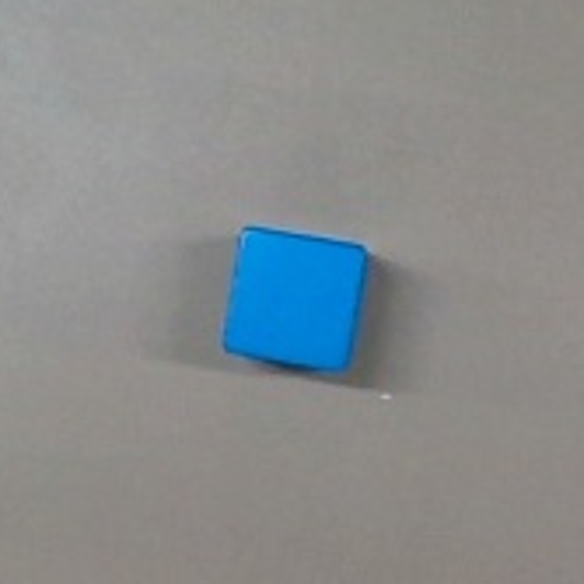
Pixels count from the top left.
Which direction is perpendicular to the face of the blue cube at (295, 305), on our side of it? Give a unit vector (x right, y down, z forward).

(-0.09, -0.02, -1.00)

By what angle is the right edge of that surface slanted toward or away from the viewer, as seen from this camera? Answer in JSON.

{"direction": "toward", "degrees": 5}

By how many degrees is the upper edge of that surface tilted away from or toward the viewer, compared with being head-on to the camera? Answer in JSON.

{"direction": "away", "degrees": 1}

